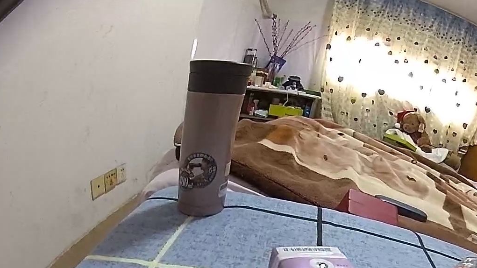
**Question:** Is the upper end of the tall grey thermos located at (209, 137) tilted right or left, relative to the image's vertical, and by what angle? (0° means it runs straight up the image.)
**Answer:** Right by 10 degrees

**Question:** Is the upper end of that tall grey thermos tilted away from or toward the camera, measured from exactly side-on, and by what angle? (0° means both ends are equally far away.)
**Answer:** Toward the camera by 12 degrees

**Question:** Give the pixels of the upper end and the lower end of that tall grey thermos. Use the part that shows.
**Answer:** (226, 60) and (199, 217)

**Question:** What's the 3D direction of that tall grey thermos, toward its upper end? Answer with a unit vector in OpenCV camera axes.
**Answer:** [0.16, -0.97, -0.18]

